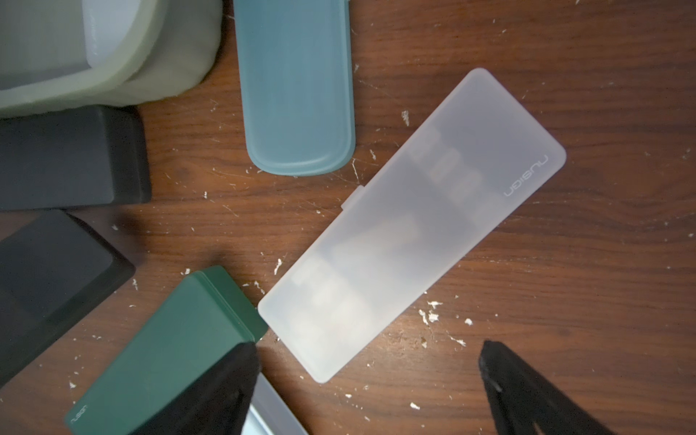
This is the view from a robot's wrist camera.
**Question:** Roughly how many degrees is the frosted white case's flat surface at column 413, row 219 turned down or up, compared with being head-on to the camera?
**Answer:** down by 4 degrees

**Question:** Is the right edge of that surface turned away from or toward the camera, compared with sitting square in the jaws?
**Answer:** toward

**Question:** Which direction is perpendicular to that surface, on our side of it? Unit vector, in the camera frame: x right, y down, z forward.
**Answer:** x=-0.21, y=0.07, z=-0.98

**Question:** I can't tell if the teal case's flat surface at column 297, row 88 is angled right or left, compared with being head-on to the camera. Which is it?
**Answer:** left

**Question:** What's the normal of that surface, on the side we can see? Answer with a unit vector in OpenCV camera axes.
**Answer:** x=-0.16, y=0.08, z=-0.98

